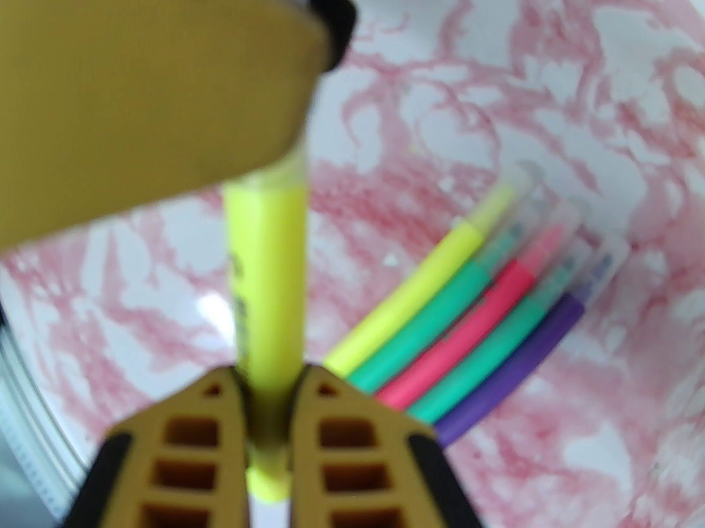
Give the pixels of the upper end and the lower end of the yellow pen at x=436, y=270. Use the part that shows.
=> x=530, y=160 and x=330, y=370
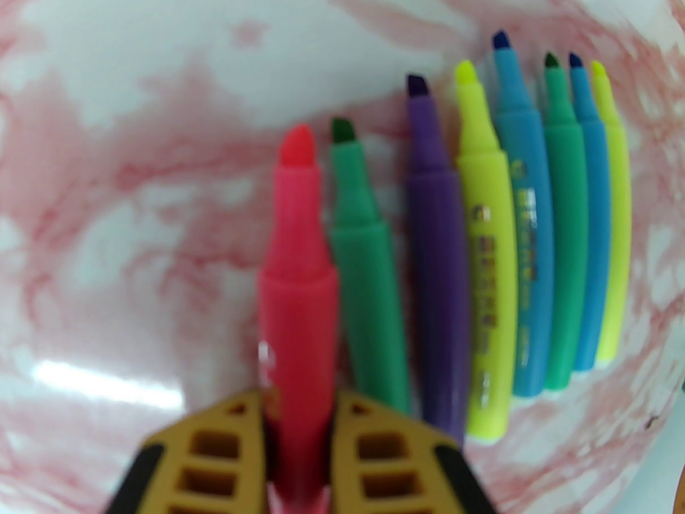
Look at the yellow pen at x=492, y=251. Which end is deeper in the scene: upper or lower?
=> The lower end
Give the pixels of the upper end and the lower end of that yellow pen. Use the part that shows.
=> x=460, y=62 and x=488, y=440
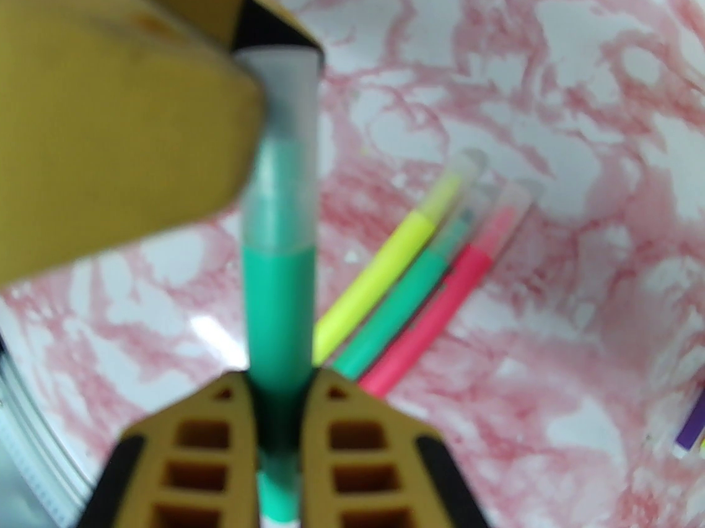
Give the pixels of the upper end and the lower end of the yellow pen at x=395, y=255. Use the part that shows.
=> x=476, y=147 and x=307, y=357
